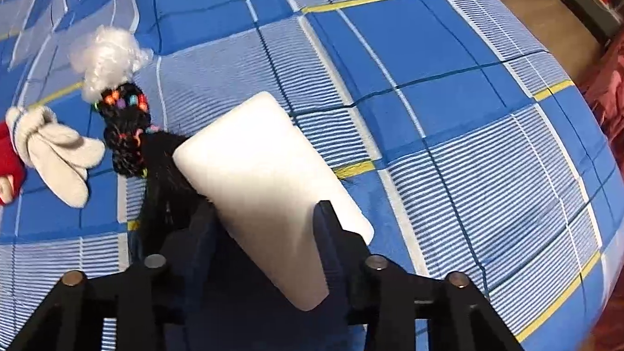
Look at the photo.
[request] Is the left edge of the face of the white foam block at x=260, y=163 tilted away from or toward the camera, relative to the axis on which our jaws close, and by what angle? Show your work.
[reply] Normal (right, down, forward): [0.19, -0.24, -0.95]
Line between the fingertips: [0.99, -0.01, 0.17]
Result: Toward by 1 degree
